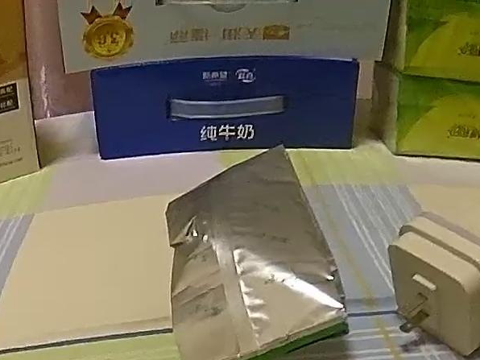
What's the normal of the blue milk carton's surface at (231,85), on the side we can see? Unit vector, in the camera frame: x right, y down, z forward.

(0.09, 0.34, -0.94)

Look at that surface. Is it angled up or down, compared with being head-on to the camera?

Down

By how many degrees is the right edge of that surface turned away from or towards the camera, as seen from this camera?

4° away

